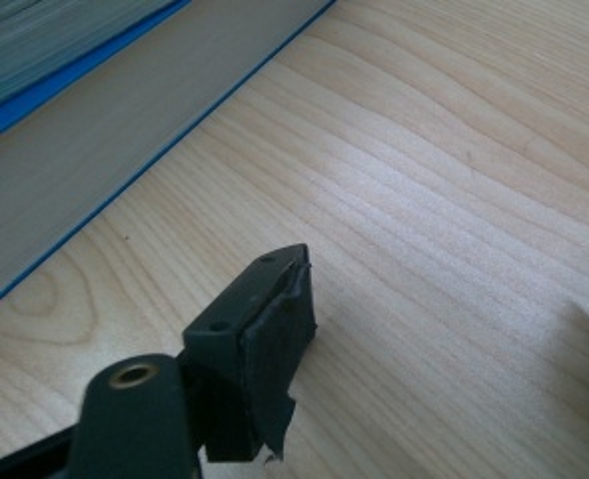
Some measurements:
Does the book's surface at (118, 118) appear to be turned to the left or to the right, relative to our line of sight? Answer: right
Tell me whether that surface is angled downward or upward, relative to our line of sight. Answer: down
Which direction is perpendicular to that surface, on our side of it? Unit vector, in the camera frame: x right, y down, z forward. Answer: [0.78, 0.42, -0.47]
